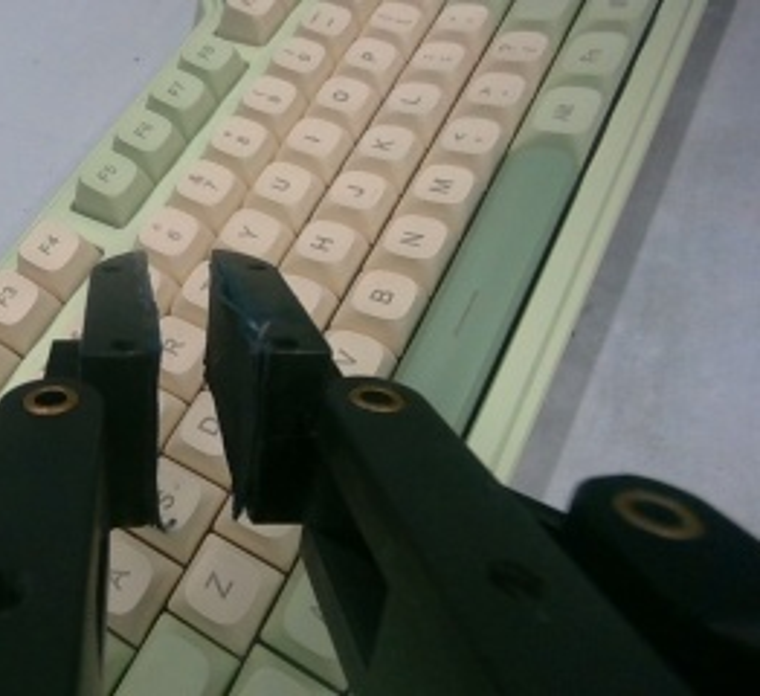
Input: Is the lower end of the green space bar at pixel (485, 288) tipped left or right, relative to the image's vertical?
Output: Left
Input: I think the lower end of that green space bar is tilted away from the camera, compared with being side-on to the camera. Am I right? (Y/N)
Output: N
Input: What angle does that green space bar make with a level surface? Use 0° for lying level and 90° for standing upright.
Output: 0 degrees
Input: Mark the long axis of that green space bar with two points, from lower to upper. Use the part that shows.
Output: (425, 415) and (553, 146)
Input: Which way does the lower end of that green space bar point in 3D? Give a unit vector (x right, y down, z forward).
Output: x=-0.39, y=0.77, z=-0.50
